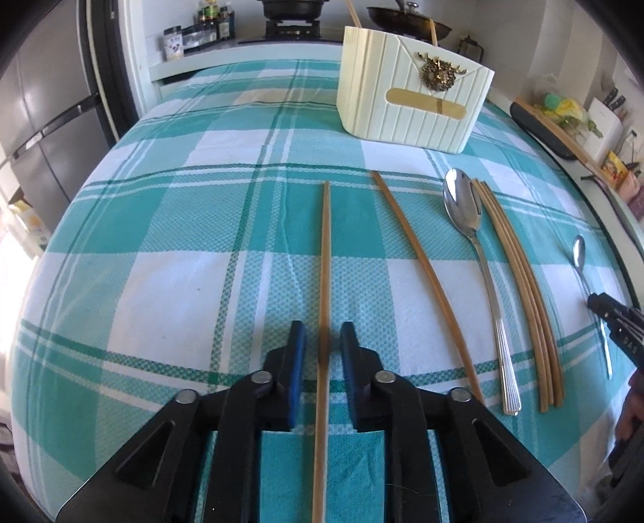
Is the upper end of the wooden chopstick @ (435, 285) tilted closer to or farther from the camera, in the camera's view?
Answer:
Farther.
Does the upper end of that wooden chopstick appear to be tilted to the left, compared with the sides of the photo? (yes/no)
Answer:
Yes.
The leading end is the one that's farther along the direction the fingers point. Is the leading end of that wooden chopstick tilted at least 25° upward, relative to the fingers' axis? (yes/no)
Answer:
Yes.
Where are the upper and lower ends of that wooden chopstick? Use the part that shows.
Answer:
(372, 170) and (480, 405)
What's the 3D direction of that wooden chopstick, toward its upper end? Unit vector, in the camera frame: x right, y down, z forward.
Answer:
[-0.23, -0.82, 0.53]
